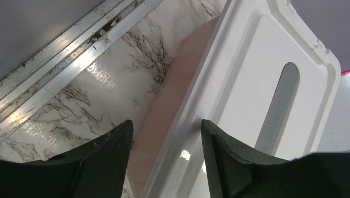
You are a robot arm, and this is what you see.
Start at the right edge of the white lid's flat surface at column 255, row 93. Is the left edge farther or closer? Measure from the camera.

Closer

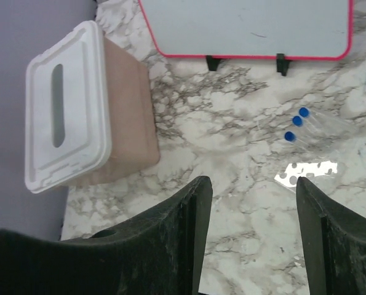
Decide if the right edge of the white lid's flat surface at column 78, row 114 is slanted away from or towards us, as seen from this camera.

Towards us

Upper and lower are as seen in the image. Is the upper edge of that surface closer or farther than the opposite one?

Farther

